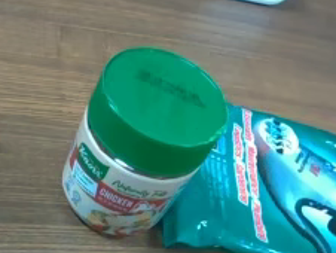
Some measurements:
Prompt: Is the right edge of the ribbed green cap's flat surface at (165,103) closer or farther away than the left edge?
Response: Farther away.

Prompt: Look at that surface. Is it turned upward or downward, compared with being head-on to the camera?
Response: Up.

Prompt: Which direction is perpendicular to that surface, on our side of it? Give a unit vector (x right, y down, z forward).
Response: [0.38, -0.64, -0.66]

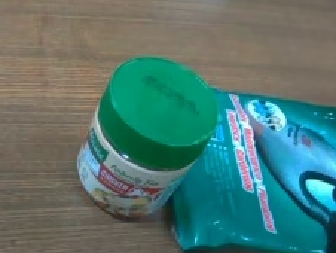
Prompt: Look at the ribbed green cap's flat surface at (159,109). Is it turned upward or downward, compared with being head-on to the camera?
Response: Up.

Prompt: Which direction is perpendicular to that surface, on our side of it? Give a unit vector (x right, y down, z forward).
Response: [0.34, -0.57, -0.75]

